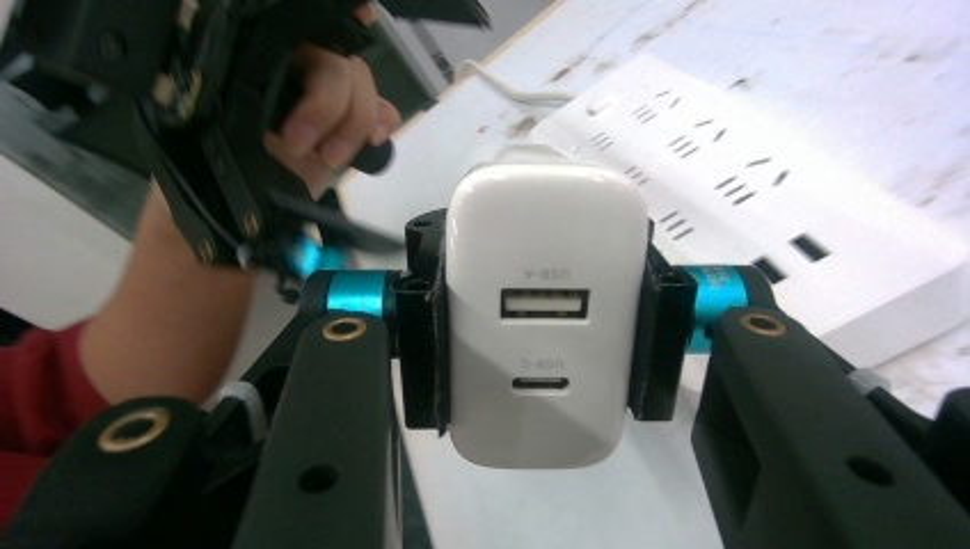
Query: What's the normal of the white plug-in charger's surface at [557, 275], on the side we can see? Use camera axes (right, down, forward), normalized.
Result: (-0.02, 0.27, -0.96)
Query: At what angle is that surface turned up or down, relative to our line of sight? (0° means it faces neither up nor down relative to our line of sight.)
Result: down by 16 degrees
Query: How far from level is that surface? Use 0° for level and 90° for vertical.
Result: 66 degrees
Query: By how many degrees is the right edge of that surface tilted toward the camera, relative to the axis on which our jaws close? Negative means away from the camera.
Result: 2
